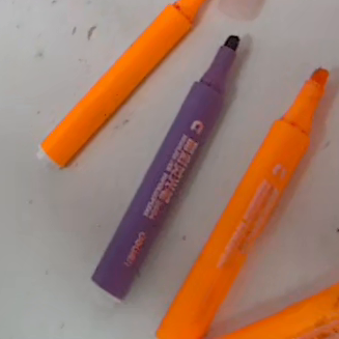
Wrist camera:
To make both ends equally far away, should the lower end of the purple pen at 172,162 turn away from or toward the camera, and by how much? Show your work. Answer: Ends: lower 106,291; upper 236,36
Axis, upper to lower (right, down, forward): x=-0.49, y=0.87, z=-0.05
Result: turn it away from the camera by 3 degrees
